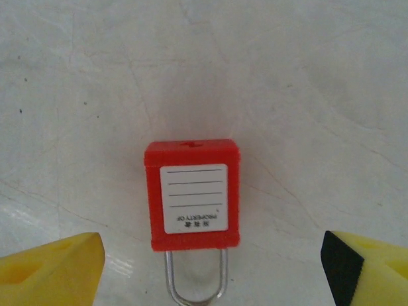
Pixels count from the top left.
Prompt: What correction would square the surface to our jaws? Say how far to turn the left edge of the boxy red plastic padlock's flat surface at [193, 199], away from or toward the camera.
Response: turn it away from the camera by 5 degrees

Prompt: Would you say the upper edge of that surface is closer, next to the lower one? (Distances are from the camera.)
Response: yes

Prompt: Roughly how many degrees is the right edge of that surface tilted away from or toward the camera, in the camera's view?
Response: away by 1 degree

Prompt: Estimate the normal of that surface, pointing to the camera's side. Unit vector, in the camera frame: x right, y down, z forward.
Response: [0.05, 0.24, -0.97]

